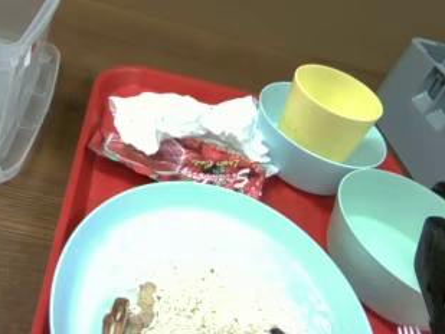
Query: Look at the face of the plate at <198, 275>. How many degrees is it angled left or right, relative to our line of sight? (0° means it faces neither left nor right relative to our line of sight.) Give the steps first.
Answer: Normal (right, down, forward): (0.30, -0.72, -0.62)
Result: right by 20°
